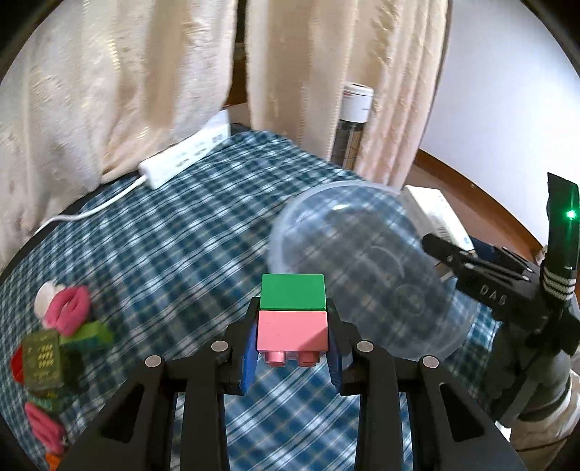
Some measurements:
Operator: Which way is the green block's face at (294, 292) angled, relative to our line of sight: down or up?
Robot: Up
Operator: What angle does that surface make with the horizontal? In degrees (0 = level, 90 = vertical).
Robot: 3°
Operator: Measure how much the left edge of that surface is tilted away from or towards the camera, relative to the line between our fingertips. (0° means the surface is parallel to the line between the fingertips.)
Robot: 0°
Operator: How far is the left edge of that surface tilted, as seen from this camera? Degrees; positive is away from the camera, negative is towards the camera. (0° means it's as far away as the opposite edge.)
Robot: -2
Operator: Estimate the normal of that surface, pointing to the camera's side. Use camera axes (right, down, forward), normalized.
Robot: (0.02, -0.69, -0.72)
